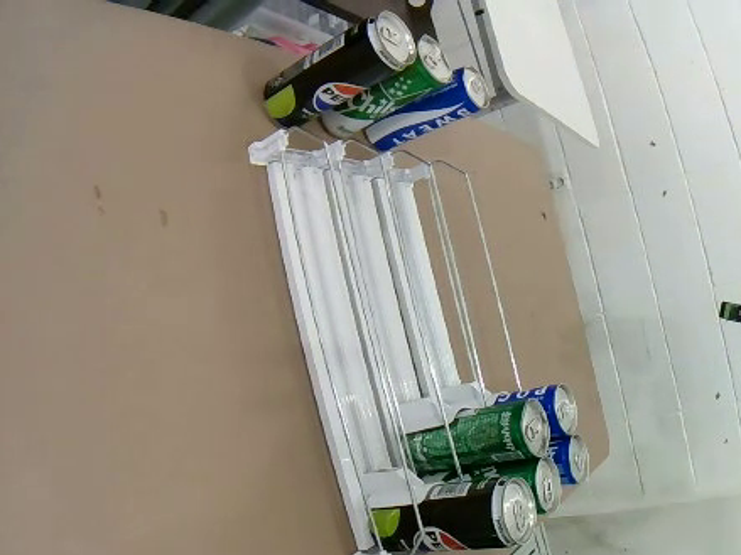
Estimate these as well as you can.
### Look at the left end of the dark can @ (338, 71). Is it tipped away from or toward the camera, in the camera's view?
Away.

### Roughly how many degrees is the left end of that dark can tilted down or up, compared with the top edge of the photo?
29 degrees down.

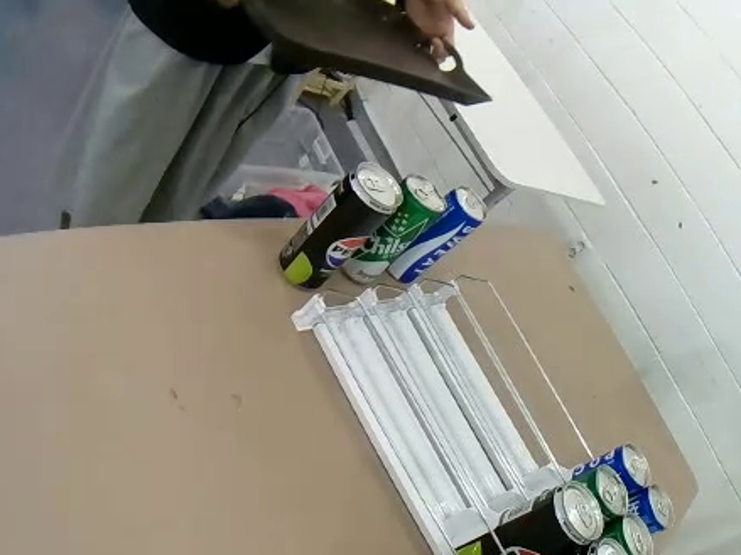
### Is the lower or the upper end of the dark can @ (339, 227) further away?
Lower.

